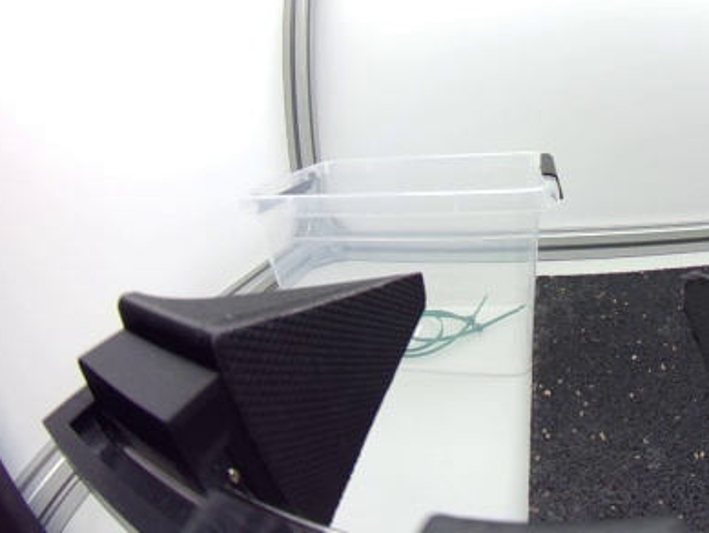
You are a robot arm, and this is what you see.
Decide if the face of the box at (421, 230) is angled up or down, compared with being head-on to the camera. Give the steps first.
Normal (right, down, forward): x=-0.33, y=0.70, z=-0.63
Result: Down
